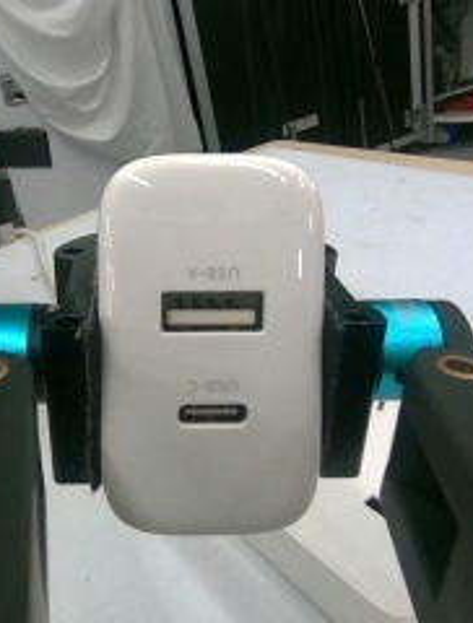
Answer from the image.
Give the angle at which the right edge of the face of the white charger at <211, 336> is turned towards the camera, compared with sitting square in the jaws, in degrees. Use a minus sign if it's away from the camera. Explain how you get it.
Normal (right, down, forward): (0.14, 0.10, -0.98)
Line between the fingertips: (0.99, 0.01, 0.17)
Result: 1
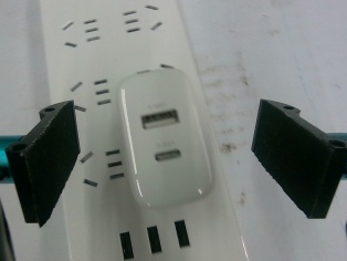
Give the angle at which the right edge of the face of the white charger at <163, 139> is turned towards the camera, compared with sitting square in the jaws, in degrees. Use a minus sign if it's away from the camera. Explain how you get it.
Normal (right, down, forward): (0.07, -0.23, -0.97)
Line between the fingertips: (0.99, 0.00, 0.12)
Result: 3
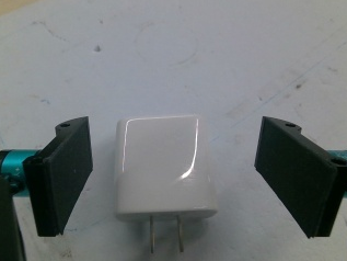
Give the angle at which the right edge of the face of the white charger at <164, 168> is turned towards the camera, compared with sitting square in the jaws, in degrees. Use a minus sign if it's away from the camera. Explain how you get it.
Normal (right, down, forward): (0.05, -0.48, -0.87)
Line between the fingertips: (1.00, 0.00, 0.08)
Result: 2
